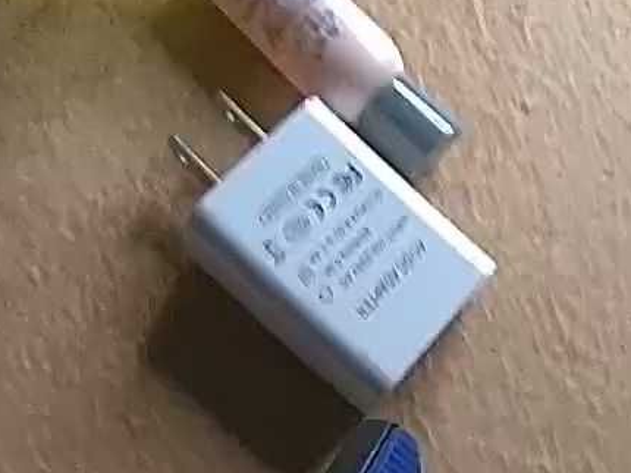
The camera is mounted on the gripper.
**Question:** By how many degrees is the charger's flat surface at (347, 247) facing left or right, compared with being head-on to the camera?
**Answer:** Right by 7°.

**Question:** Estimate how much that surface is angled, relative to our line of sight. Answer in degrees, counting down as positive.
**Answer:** -19

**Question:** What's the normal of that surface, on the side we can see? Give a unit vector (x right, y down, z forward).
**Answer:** (0.09, -0.33, -0.94)

